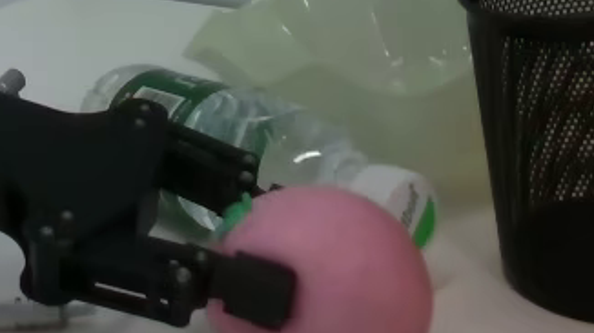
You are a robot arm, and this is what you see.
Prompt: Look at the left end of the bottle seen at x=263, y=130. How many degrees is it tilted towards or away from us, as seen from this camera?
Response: Away by 41°.

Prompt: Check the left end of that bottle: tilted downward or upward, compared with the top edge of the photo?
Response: Up.

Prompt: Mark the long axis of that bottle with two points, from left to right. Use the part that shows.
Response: x=101, y=58 and x=441, y=209

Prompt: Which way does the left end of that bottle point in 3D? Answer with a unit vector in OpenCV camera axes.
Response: x=-0.72, y=-0.32, z=0.61

